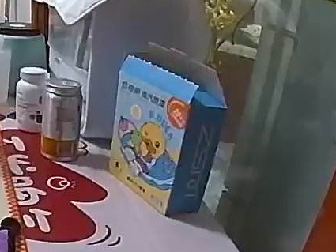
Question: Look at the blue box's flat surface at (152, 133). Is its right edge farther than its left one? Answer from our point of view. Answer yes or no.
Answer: No

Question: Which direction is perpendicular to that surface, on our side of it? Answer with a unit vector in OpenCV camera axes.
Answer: [-0.71, 0.06, -0.70]

